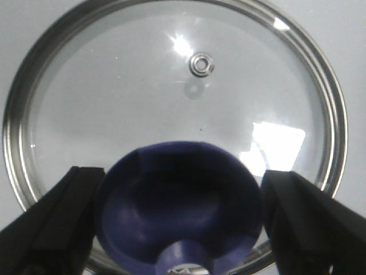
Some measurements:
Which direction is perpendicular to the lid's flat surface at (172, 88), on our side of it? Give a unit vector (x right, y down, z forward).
x=0.01, y=0.35, z=-0.94
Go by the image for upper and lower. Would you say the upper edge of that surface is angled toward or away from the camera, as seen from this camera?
toward
